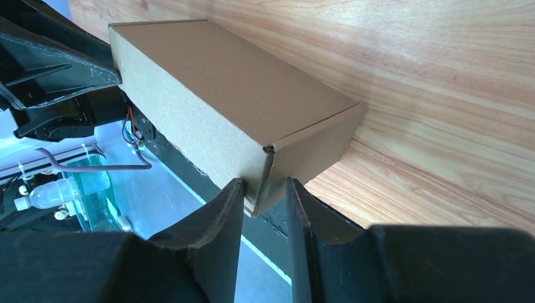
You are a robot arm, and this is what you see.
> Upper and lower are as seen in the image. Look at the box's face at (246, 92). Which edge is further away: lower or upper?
the upper edge
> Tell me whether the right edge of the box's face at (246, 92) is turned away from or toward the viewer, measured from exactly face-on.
away from the viewer
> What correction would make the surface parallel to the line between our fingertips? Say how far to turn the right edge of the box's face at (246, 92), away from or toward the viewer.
turn it 11 deg toward the viewer
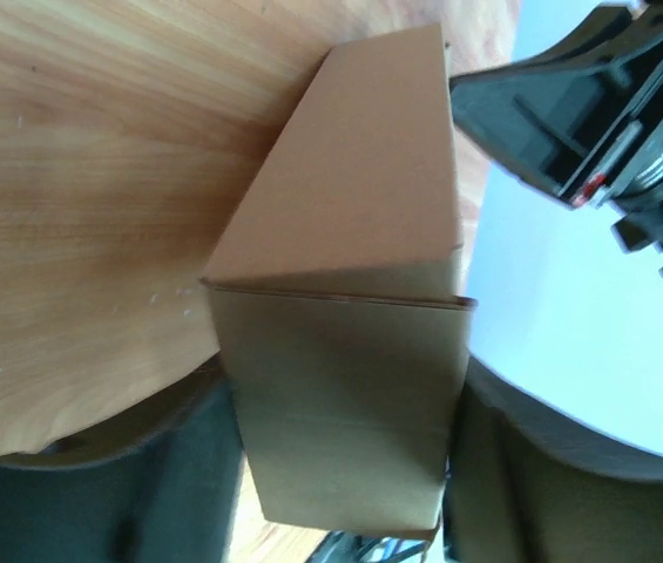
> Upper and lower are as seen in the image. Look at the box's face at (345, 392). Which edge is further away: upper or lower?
the lower edge
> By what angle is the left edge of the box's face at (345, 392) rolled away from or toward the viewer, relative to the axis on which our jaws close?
6 deg away from the viewer
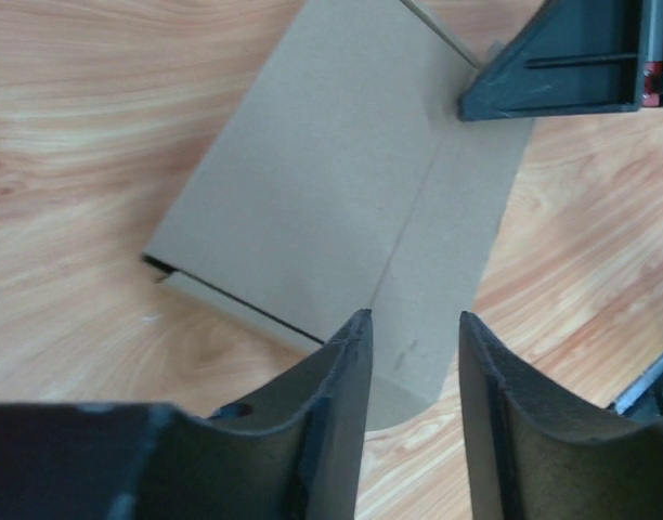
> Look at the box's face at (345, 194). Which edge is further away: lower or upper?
the upper edge
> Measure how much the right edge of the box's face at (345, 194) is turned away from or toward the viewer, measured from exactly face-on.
23 deg away from the viewer
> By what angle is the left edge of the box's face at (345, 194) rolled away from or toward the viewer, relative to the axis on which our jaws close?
30 deg toward the viewer
